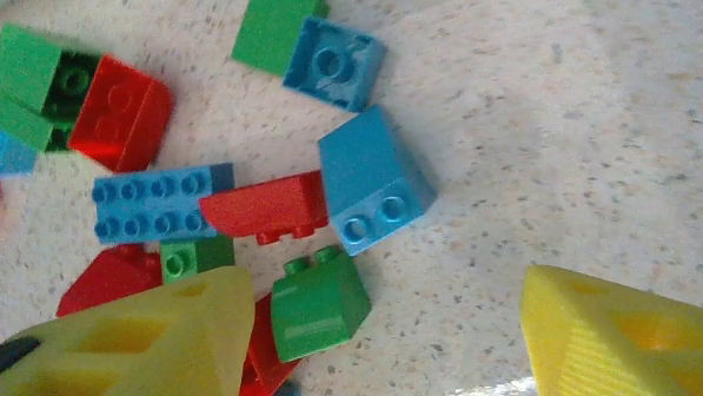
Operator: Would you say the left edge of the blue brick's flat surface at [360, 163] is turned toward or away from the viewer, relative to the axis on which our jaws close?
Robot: Away
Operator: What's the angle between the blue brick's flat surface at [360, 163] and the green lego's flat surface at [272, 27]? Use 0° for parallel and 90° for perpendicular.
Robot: 39 degrees
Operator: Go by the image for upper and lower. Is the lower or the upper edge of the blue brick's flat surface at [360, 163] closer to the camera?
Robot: Lower
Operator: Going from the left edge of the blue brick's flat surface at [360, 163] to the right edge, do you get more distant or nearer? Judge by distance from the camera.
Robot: Nearer
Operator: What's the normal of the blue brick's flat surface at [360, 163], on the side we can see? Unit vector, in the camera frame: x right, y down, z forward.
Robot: x=-0.54, y=-0.47, z=-0.70
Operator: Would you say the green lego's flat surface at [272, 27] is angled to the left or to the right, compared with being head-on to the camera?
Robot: Left
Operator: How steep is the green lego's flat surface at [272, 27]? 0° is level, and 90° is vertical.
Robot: 3 degrees
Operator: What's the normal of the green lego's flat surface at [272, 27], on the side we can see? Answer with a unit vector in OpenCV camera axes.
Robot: x=-0.33, y=0.11, z=-0.94
